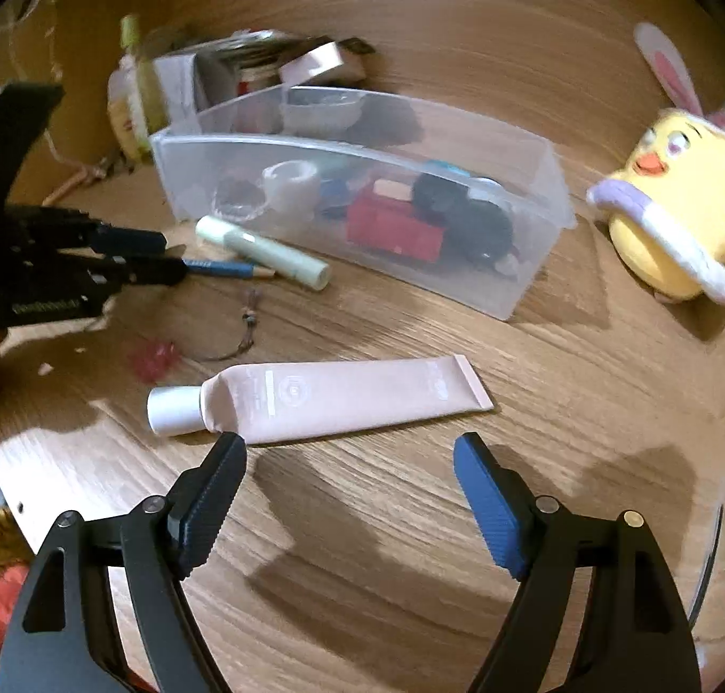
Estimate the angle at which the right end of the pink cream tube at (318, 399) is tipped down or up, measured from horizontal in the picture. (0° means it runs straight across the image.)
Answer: Up by 5 degrees
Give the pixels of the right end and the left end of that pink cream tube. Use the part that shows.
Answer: (490, 380) and (147, 410)
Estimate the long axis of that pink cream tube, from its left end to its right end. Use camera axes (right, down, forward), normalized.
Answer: [0.98, -0.07, 0.20]
